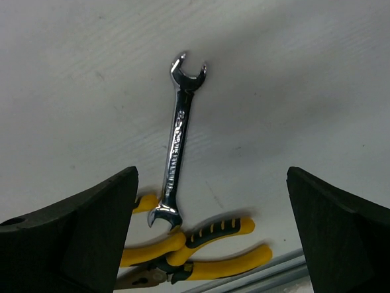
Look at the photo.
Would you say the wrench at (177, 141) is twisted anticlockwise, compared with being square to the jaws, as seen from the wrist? No.
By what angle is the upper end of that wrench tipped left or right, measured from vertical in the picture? Right by 9 deg.
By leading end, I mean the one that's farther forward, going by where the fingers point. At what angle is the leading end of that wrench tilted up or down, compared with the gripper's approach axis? Up by 62 deg.
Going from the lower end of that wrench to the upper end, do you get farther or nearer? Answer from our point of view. Nearer.
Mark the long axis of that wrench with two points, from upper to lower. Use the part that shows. (191, 53) and (163, 231)
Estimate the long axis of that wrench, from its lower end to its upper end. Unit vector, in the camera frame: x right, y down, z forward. [0.17, -0.90, -0.39]
